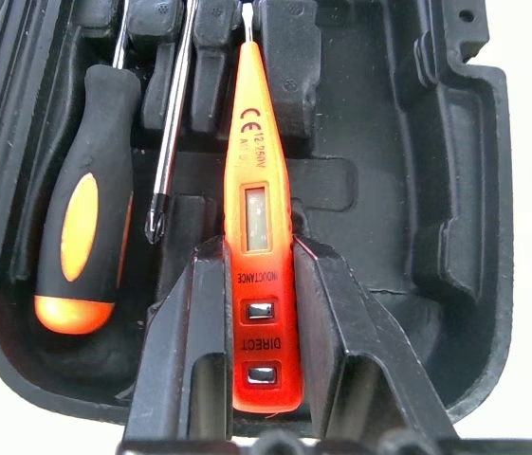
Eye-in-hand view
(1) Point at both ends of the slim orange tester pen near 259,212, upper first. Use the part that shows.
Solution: 249,3 and 268,412
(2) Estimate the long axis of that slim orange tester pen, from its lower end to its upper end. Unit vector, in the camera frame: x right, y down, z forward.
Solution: (-0.05, -0.96, 0.27)
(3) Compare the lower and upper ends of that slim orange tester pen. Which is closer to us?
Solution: The lower end
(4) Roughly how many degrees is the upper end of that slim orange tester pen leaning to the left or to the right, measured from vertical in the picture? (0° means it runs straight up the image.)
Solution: To the left by 3°
